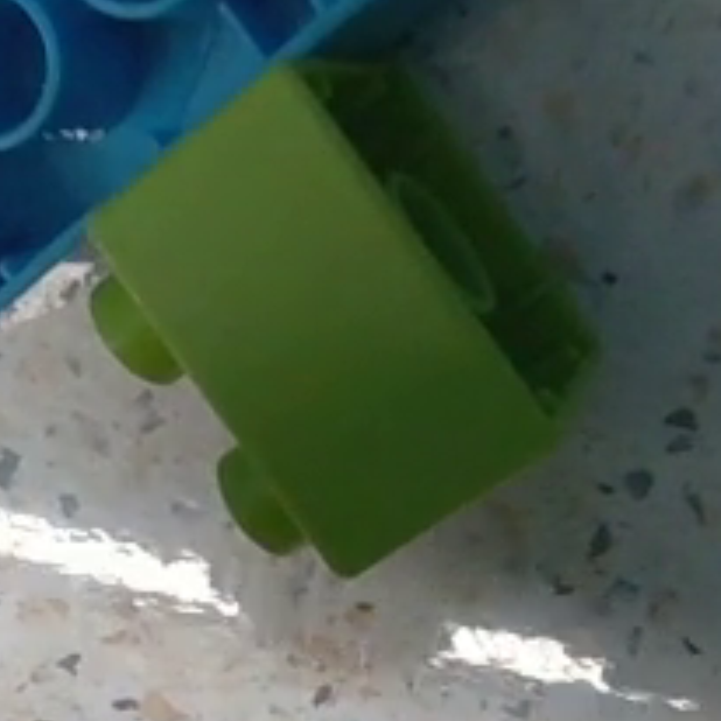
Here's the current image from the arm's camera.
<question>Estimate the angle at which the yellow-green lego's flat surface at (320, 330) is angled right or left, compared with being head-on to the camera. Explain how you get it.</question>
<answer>Normal (right, down, forward): x=-0.24, y=0.18, z=-0.95
Result: Left by 16 degrees</answer>
